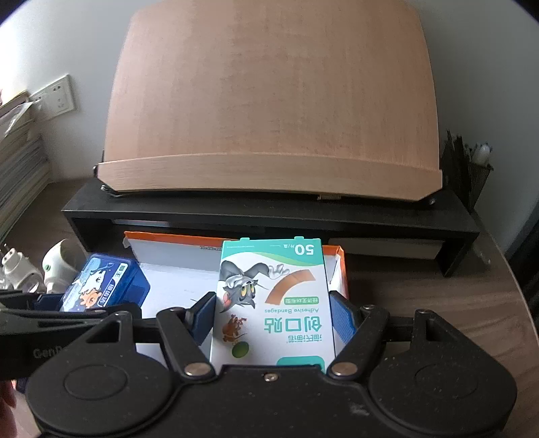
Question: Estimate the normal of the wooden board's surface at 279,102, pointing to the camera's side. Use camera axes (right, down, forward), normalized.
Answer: x=-0.09, y=0.10, z=-0.99

